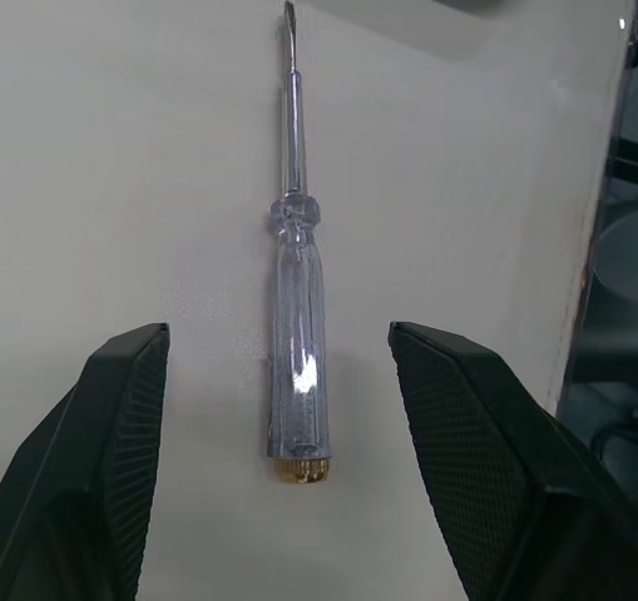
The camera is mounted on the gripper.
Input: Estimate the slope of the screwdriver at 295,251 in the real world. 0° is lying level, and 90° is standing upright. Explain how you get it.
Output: Ends: upper 289,1; lower 301,482
Axis, lower to upper (right, down, forward): (-0.03, -0.97, 0.25)
Up: (0.29, -0.22, -0.93)
Result: 2 deg
